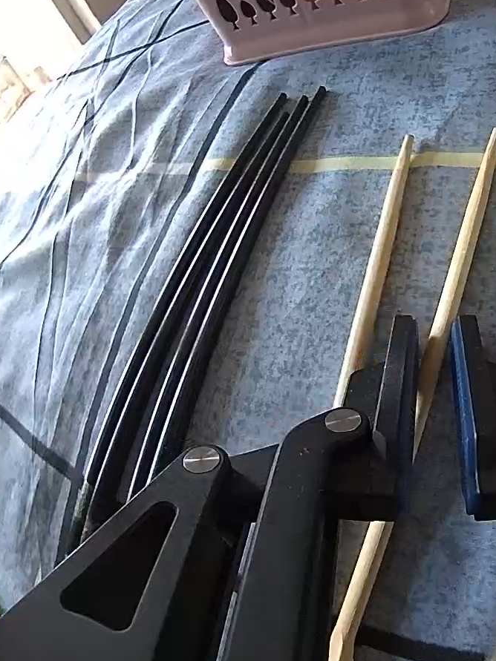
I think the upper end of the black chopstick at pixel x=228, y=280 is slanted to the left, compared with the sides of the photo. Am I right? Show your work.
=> Ends: upper x=321, y=86; lower x=160, y=481
Result: No.
